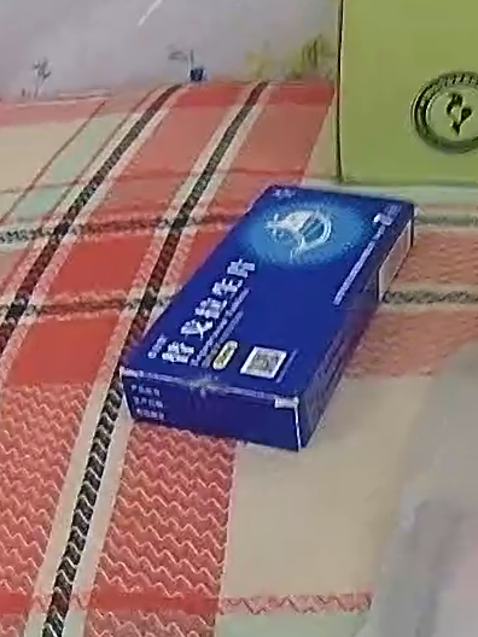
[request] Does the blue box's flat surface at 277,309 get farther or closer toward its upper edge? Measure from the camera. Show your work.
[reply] Normal (right, down, forward): (-0.12, -0.80, -0.59)
Result: farther
